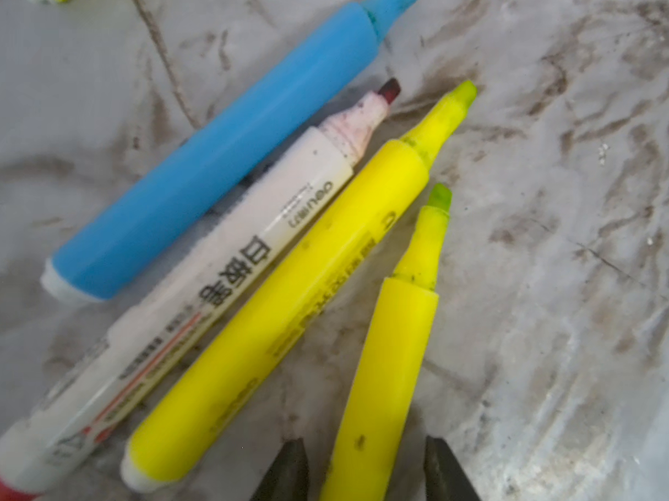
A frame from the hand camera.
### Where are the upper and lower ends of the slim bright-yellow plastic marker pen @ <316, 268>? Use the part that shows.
<472, 83> and <132, 488>

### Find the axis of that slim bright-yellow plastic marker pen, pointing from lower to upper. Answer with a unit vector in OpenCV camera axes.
[0.67, -0.74, 0.05]

